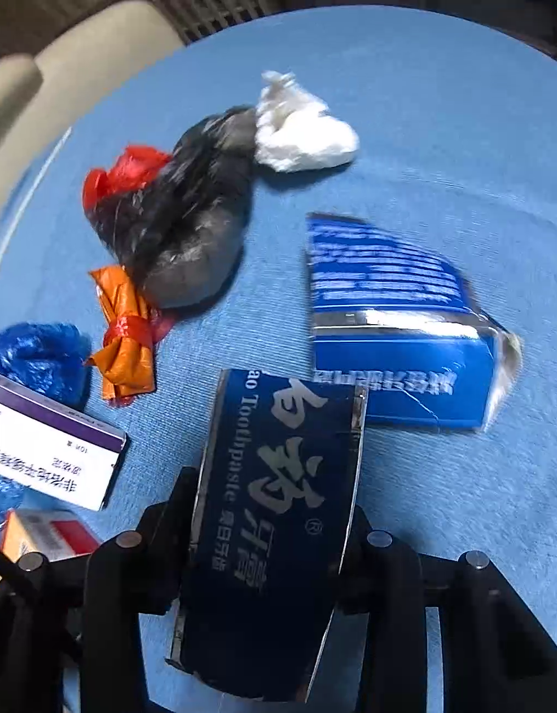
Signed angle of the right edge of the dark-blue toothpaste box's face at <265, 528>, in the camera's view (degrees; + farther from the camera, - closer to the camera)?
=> -6
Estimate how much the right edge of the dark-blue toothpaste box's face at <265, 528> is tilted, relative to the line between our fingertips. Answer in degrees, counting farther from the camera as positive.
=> -9
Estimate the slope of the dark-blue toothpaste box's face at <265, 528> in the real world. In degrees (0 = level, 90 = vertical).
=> 16°.
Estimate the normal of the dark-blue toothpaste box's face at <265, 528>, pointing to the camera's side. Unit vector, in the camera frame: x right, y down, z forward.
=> x=-0.07, y=-0.41, z=-0.91
